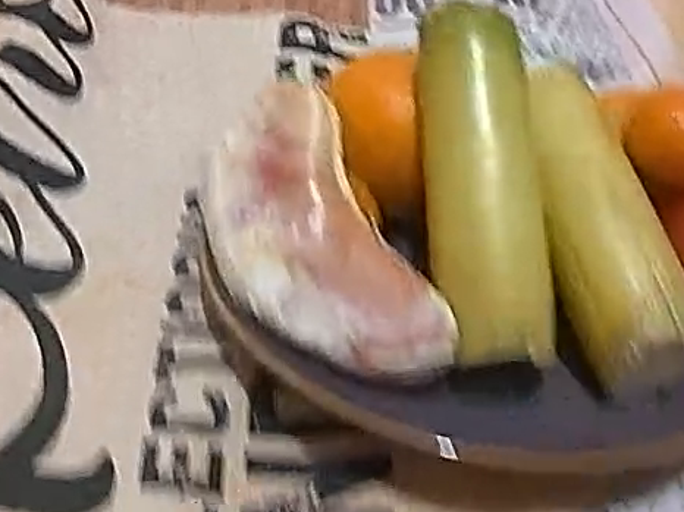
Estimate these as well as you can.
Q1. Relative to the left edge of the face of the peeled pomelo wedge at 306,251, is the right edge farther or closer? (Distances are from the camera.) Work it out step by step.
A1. Normal (right, down, forward): [-0.12, -0.44, -0.89]
Result: closer

